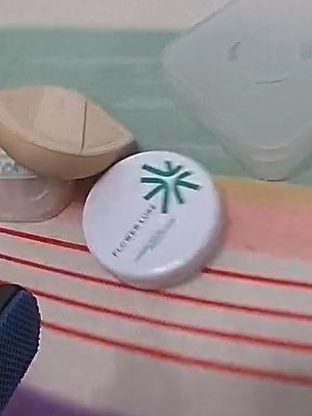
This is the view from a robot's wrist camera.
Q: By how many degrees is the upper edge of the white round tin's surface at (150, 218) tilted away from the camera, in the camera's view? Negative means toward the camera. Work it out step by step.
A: Normal (right, down, forward): x=-0.25, y=-0.37, z=-0.90
Result: 21
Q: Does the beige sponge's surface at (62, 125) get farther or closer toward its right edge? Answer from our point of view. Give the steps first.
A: Normal (right, down, forward): x=0.32, y=-0.73, z=-0.60
Result: farther
